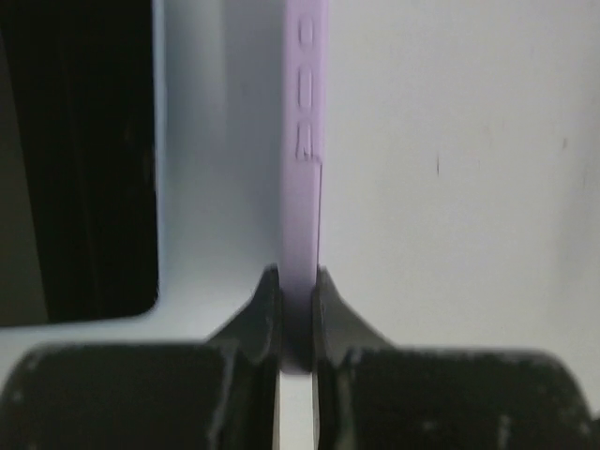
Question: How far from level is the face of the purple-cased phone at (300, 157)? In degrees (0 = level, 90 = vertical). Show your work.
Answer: Normal (right, down, forward): x=-0.01, y=0.25, z=-0.97
Up: x=0.34, y=0.20, z=-0.92
Result: 20°.

